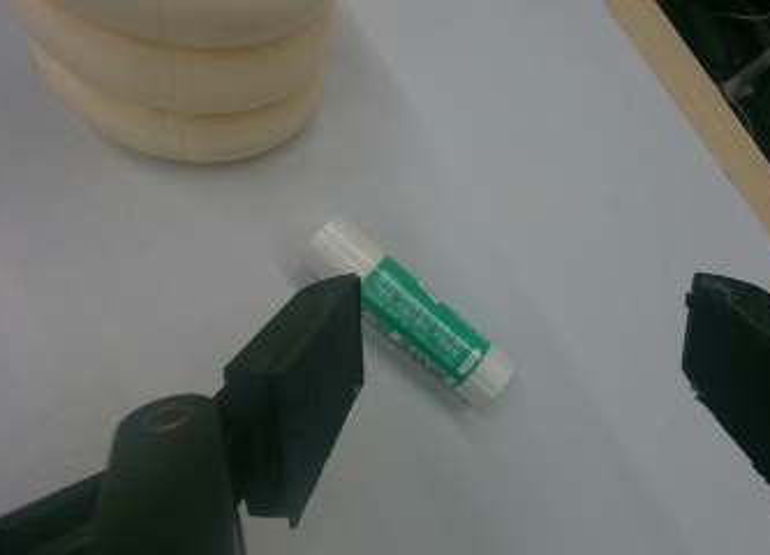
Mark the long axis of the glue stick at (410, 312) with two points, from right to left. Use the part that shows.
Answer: (498, 395) and (321, 228)
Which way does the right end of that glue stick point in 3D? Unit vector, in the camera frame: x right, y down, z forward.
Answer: x=0.72, y=0.69, z=-0.05
